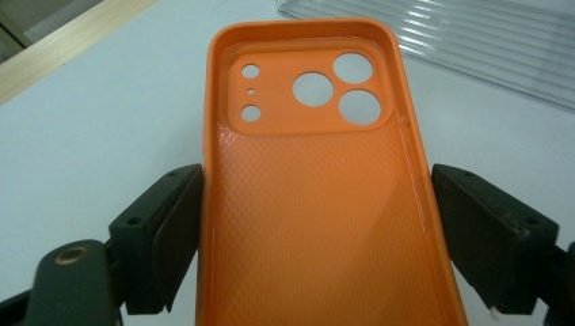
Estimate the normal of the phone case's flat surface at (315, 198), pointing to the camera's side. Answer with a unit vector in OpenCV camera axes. x=0.00, y=-0.36, z=-0.93
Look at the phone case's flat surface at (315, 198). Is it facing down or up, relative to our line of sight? Up.
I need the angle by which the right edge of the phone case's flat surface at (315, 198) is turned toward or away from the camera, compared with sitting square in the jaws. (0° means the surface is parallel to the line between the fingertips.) 0°.
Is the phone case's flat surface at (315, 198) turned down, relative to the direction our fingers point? No.
